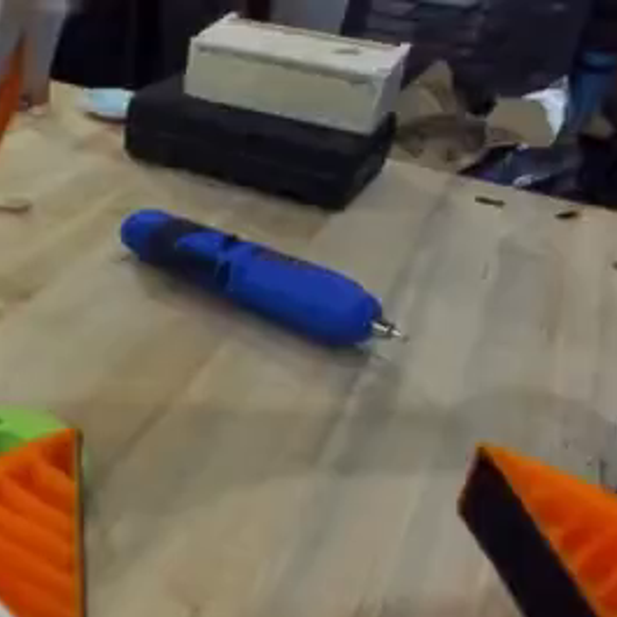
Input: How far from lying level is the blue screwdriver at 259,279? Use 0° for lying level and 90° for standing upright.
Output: 2°
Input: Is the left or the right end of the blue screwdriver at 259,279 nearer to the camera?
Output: Right
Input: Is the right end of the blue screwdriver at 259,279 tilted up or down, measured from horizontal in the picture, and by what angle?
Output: 22° down
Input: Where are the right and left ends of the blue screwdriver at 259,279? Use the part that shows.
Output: 403,337 and 122,224
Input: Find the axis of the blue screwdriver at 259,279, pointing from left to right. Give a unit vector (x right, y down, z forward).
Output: (0.85, 0.37, -0.39)
